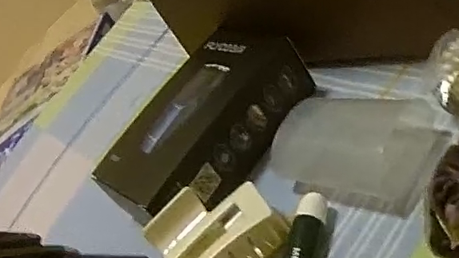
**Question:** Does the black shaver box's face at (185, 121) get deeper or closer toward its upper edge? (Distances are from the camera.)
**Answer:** deeper

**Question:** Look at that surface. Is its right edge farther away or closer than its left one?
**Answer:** closer

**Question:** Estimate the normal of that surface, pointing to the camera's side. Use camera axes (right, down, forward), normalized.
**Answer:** (-0.51, -0.67, -0.54)

